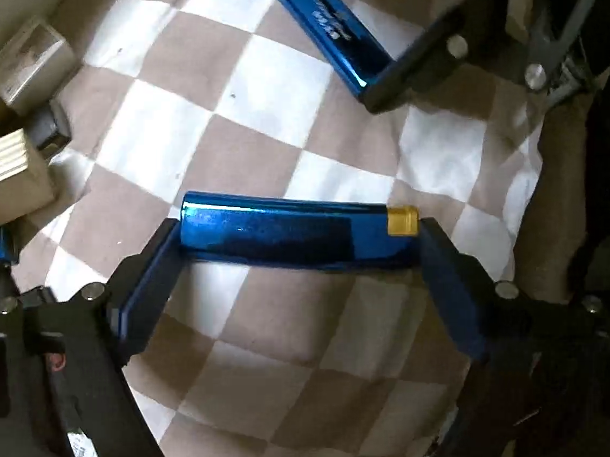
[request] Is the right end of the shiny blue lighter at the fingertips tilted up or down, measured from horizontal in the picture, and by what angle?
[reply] Down by 3°.
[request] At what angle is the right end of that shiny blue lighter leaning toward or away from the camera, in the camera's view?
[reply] Away from the camera by 6°.
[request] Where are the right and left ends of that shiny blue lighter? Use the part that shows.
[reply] (419, 238) and (179, 224)
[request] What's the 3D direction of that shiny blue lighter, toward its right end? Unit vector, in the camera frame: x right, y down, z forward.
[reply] [0.99, 0.06, 0.10]
